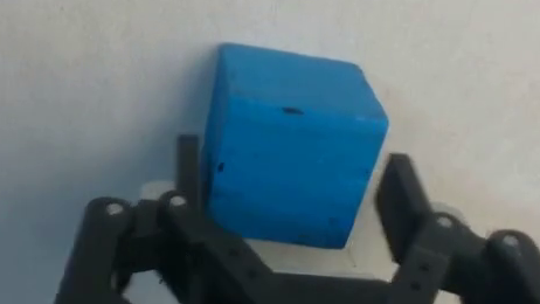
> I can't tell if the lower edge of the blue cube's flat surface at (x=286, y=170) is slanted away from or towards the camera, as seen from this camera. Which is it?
Away from the camera
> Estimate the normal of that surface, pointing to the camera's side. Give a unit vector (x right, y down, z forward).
[0.06, 0.45, -0.89]
